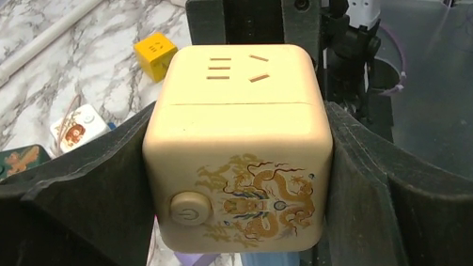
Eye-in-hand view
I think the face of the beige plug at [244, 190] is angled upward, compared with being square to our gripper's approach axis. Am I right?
yes
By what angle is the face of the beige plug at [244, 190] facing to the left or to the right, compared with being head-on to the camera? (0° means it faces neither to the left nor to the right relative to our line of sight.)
left by 3°
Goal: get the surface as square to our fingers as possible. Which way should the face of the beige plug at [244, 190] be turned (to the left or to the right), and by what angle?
0°
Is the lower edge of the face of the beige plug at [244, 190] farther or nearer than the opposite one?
farther
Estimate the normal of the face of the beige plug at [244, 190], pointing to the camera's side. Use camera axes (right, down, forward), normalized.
[-0.05, 0.63, -0.78]
